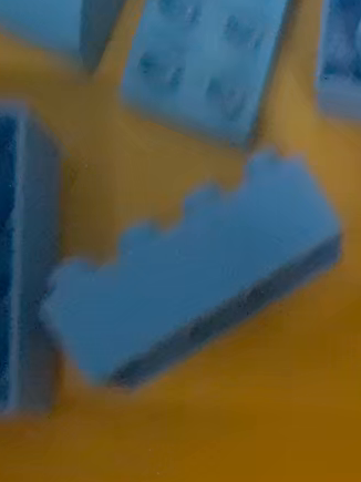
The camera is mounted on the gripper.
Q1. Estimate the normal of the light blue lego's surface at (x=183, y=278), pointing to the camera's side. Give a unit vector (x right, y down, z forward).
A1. (-0.20, -0.21, -0.96)

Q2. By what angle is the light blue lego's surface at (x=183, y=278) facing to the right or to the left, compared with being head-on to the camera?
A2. Left by 12°

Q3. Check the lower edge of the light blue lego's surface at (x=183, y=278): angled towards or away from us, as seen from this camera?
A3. Towards

